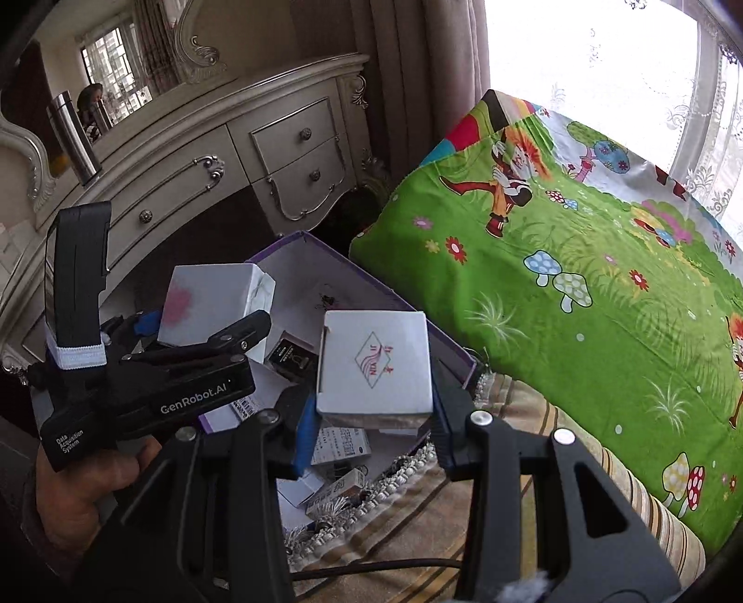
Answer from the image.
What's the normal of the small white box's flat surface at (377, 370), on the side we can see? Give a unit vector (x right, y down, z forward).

x=-0.02, y=-0.53, z=-0.85

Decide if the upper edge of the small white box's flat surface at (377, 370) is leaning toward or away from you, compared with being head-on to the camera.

away

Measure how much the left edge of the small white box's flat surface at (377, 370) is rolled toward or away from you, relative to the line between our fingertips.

0°

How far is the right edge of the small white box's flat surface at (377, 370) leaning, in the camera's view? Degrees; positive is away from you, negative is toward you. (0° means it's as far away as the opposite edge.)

0

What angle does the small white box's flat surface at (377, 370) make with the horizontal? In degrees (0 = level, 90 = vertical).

6°

